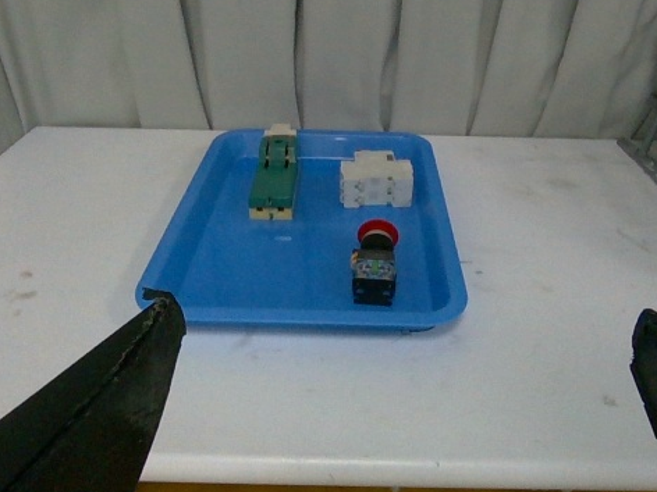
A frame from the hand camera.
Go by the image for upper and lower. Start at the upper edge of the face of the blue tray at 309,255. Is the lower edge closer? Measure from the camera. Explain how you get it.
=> Normal (right, down, forward): [-0.01, -0.79, -0.62]
Result: Yes.
